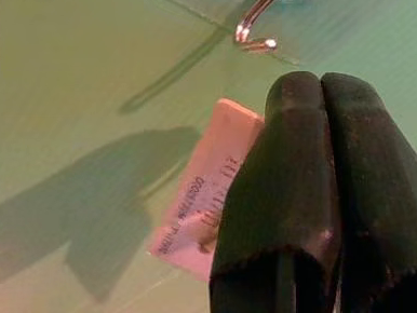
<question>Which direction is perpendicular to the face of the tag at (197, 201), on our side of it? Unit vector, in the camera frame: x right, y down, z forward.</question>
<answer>x=-0.59, y=0.28, z=-0.76</answer>
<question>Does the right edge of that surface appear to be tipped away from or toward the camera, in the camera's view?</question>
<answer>Toward.</answer>
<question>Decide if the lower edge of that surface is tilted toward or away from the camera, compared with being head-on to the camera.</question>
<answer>Away.</answer>
